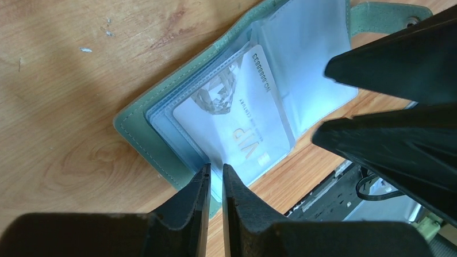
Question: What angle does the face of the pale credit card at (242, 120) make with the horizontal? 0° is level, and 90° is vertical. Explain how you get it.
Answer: Normal (right, down, forward): [0.53, 0.44, -0.72]
Up: [0.57, 0.40, -0.72]
Result: 4 degrees

